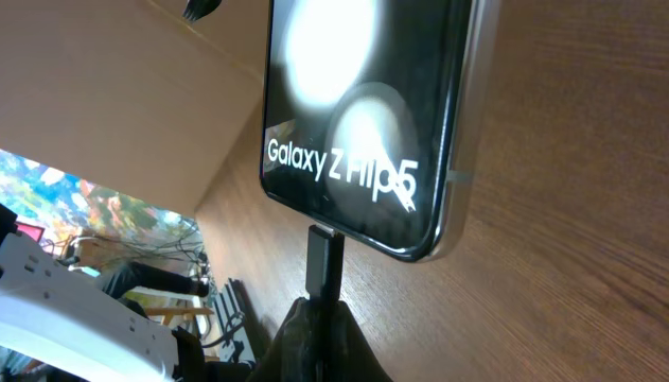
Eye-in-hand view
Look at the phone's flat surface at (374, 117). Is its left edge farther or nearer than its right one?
farther
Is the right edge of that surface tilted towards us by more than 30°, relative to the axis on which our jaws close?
yes
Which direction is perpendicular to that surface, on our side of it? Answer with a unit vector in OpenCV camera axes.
[-0.75, 0.00, -0.66]
